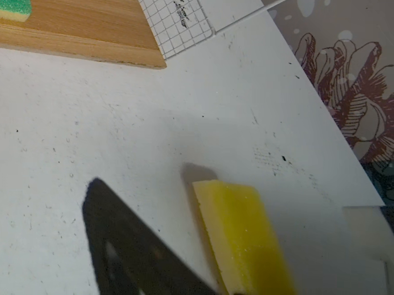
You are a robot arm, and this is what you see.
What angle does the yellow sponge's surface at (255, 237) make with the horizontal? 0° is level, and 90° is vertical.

1°

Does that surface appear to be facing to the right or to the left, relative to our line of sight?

right

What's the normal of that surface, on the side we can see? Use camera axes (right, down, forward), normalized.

x=0.81, y=-0.27, z=-0.52

